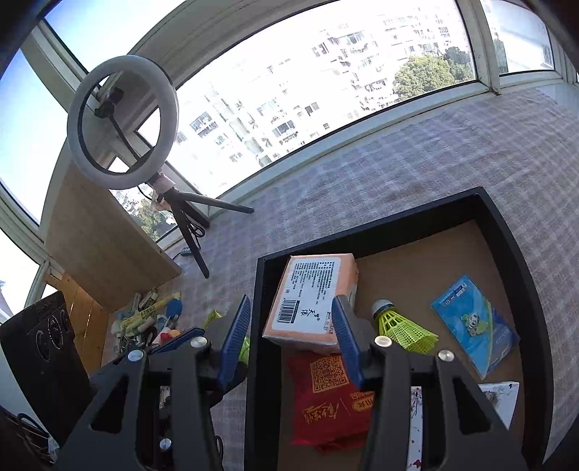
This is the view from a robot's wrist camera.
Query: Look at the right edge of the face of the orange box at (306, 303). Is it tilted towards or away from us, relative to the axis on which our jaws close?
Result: towards
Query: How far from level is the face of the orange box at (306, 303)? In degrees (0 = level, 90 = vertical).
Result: 1 degree
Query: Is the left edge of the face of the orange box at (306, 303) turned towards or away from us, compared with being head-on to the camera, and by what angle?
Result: 27 degrees away
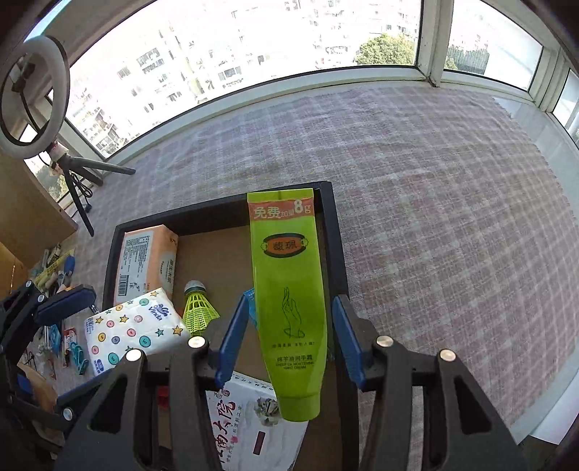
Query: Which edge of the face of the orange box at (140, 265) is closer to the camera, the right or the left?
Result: right
